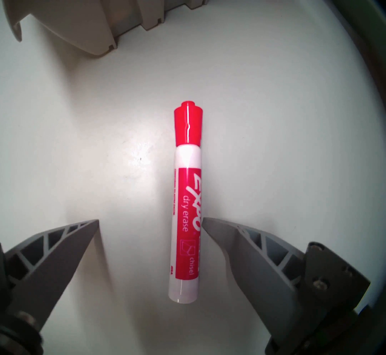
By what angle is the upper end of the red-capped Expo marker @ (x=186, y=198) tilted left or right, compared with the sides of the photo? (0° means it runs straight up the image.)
right by 2 degrees
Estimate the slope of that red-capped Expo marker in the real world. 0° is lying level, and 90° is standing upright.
1 degree
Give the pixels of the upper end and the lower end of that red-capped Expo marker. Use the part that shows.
(x=187, y=101) and (x=182, y=303)
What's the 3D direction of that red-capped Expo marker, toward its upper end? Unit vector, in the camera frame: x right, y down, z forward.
x=0.02, y=-1.00, z=0.07
